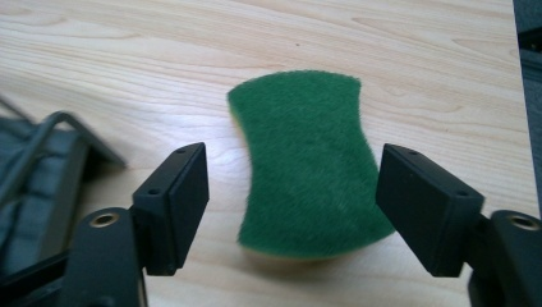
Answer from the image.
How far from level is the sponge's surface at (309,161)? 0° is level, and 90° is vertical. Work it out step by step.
Normal (right, down, forward): x=-0.04, y=-0.43, z=-0.90
Up: x=-0.01, y=-0.41, z=-0.91
Result: 2°
